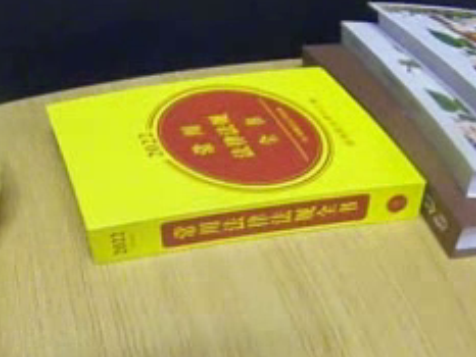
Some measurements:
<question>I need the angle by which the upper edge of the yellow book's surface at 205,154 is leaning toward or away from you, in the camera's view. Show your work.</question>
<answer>Normal (right, down, forward): (0.01, -0.76, -0.65)
Result: away by 51 degrees</answer>
